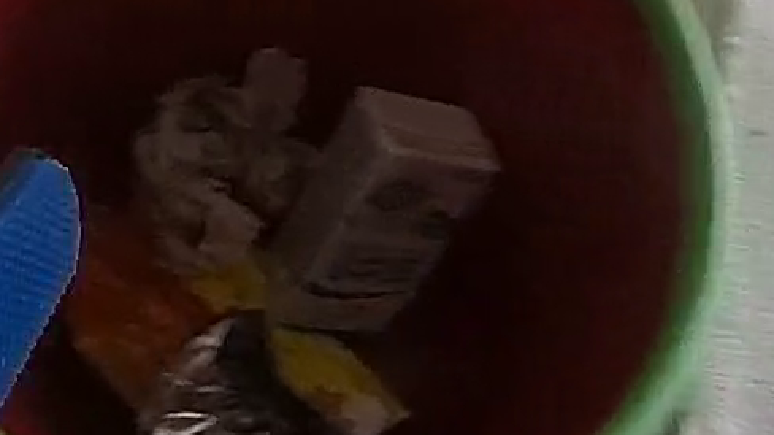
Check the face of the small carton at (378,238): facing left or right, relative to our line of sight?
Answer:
Right.
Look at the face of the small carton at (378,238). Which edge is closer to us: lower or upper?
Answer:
The upper edge.
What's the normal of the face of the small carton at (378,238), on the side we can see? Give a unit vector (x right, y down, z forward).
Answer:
(0.21, 0.67, -0.71)
